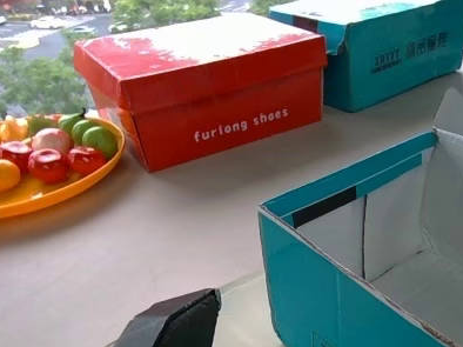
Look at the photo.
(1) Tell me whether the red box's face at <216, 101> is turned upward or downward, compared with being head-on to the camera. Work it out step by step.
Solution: Normal (right, down, forward): [0.41, 0.36, -0.84]
Result: down
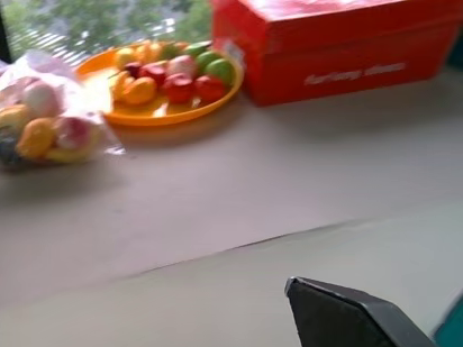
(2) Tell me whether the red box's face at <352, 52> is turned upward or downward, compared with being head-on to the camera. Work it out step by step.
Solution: Normal (right, down, forward): [0.32, 0.56, -0.77]
Result: down
